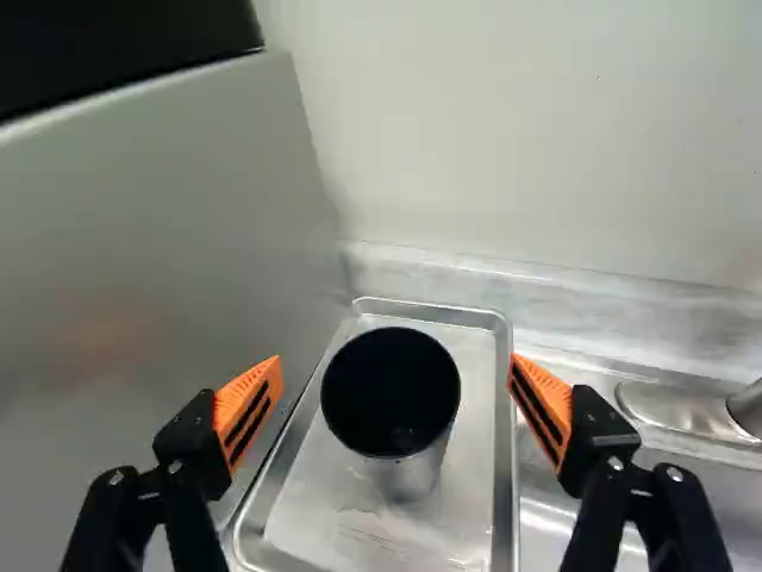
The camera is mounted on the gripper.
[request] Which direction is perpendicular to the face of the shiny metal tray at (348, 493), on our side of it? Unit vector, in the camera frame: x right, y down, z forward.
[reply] (-0.11, -0.73, -0.67)
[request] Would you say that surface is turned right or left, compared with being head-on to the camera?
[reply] left
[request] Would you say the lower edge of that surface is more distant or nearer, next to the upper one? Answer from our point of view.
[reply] nearer
